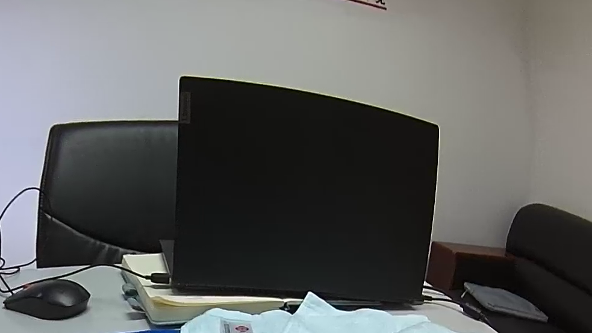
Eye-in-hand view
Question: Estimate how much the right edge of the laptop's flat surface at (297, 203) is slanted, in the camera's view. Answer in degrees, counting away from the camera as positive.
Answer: 21

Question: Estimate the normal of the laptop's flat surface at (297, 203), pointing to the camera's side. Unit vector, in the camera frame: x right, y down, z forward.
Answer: (0.36, 0.02, -0.93)

